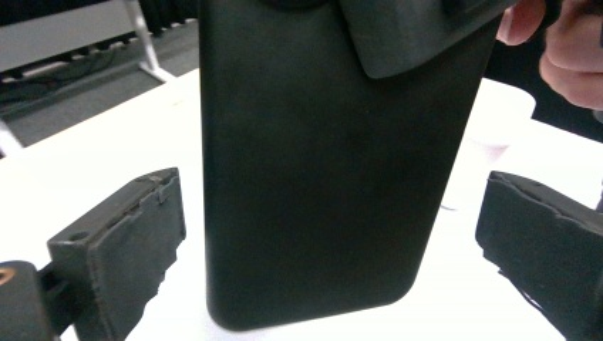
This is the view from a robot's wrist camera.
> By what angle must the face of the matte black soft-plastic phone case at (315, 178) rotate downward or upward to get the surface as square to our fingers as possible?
turn it up by 8 degrees
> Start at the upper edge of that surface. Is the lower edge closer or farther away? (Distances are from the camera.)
farther away
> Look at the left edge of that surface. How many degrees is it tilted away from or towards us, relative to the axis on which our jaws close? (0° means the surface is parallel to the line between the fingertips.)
towards by 13 degrees
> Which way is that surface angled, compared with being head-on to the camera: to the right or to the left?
right
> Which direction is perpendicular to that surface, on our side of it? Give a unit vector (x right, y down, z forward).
(0.23, 0.42, -0.88)
